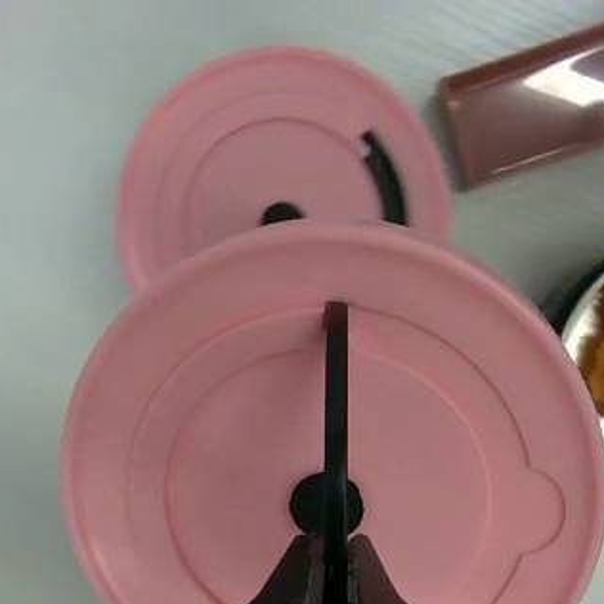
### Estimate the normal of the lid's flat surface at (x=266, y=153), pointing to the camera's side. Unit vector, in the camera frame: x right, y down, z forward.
(-0.03, -0.02, -1.00)

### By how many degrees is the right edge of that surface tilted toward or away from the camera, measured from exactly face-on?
5 deg toward the camera

